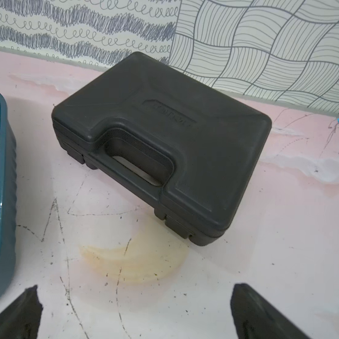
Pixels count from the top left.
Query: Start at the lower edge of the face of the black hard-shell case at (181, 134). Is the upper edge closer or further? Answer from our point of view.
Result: further
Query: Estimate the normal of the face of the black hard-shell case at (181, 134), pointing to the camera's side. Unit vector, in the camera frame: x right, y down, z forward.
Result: (0.22, -0.57, -0.79)
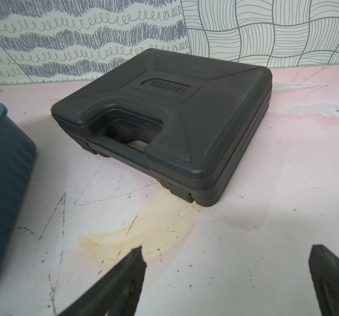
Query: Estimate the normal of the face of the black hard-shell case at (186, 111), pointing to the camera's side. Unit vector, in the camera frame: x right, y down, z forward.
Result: (-0.30, -0.63, -0.71)
